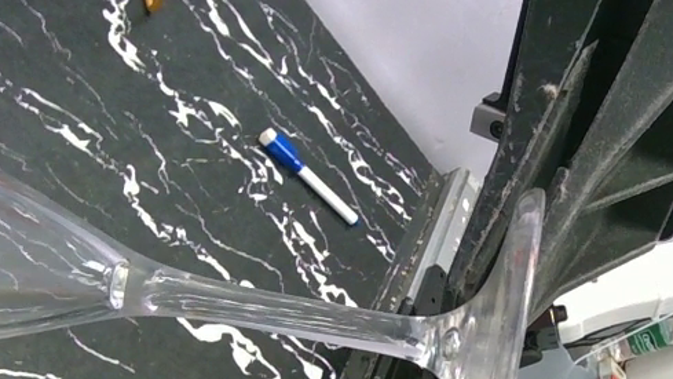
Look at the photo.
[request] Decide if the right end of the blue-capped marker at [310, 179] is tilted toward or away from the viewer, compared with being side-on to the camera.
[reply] away from the viewer
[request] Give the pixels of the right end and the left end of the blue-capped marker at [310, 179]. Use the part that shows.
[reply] [355, 222] and [262, 132]
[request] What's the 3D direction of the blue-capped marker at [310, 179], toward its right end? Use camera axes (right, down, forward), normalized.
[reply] [0.66, 0.66, 0.36]
